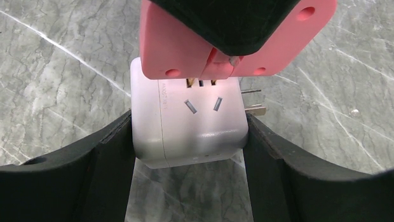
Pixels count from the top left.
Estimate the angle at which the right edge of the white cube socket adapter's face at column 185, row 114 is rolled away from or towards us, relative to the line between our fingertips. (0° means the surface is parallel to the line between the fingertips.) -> 4° away
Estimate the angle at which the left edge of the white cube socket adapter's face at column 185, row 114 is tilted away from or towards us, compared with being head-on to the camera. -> 0°
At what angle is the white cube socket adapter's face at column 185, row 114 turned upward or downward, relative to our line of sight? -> 17° up
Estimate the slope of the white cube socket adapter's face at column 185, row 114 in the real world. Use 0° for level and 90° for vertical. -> 2°
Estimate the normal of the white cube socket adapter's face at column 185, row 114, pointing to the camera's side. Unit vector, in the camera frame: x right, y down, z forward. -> x=0.05, y=-0.30, z=-0.95
